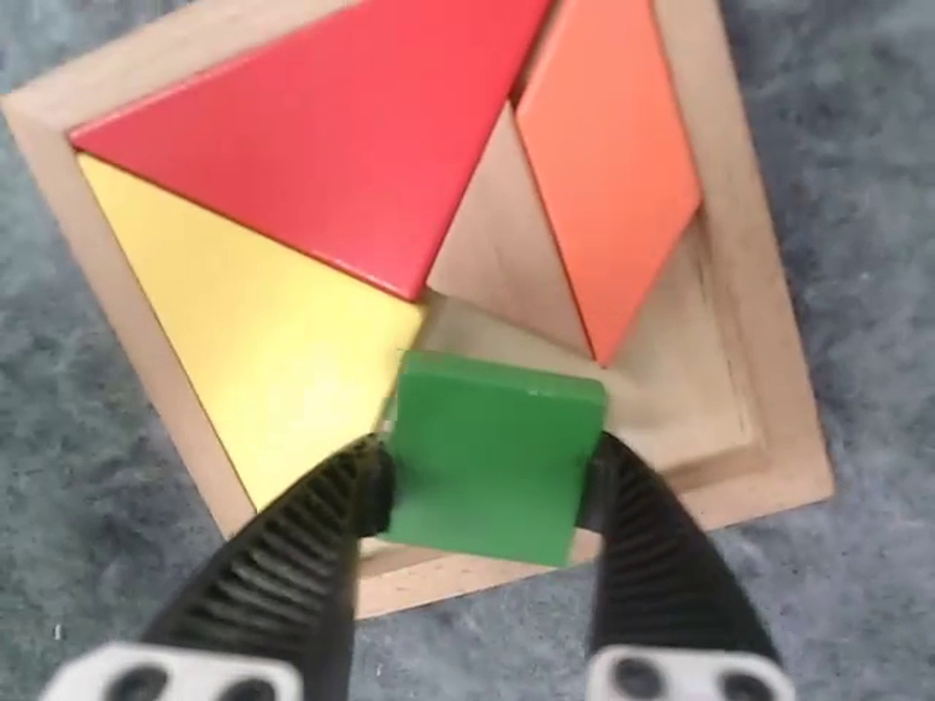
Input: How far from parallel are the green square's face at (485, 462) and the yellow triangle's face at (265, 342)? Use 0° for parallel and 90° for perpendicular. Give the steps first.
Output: Normal (right, down, forward): [-0.08, 0.26, -0.96]
Other normal: [-0.11, 0.31, -0.94]
Result: 4 deg.
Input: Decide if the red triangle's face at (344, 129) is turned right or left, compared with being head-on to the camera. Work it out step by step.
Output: Normal (right, down, forward): [-0.12, 0.30, -0.94]
Result: Left.
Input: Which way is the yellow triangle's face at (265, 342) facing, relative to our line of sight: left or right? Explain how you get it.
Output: Normal (right, down, forward): [-0.11, 0.31, -0.94]
Result: Left.
